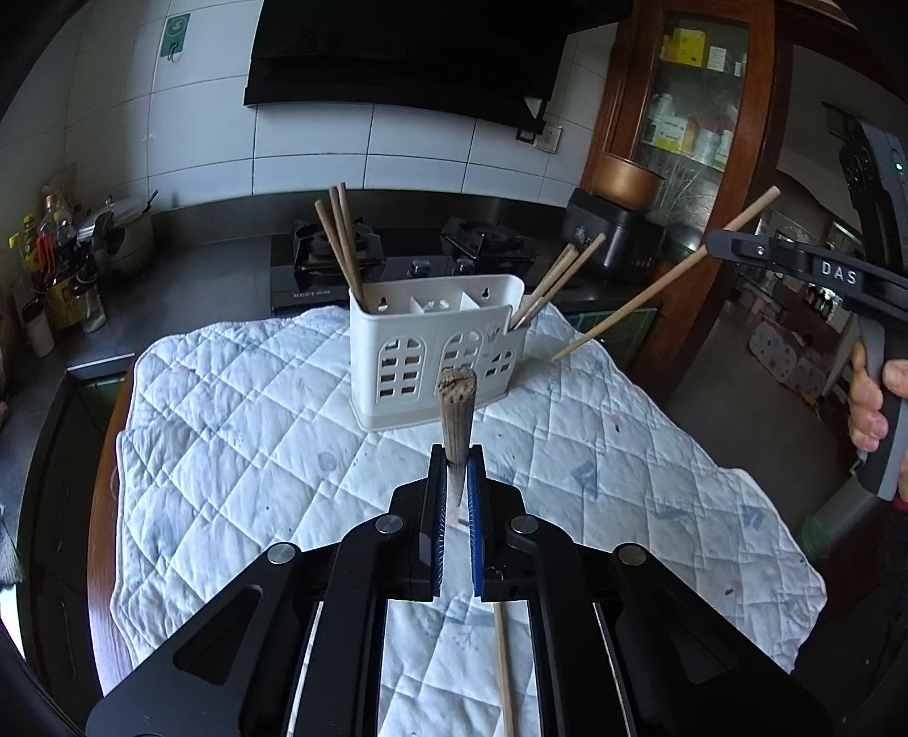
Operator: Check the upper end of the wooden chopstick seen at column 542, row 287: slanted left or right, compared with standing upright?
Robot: Right
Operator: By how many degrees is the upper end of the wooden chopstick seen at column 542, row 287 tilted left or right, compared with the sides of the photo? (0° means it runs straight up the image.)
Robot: Right by 40 degrees
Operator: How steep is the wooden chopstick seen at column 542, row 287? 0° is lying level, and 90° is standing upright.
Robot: 62 degrees
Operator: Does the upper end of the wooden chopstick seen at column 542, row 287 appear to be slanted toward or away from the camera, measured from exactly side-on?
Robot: Toward
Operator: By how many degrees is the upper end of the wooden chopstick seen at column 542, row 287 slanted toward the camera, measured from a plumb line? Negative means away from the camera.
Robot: 24
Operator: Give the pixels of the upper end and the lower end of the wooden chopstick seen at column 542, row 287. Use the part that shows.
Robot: column 575, row 247 and column 508, row 327
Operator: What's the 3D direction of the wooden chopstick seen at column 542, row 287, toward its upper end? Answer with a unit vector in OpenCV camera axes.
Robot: x=0.28, y=-0.39, z=-0.88
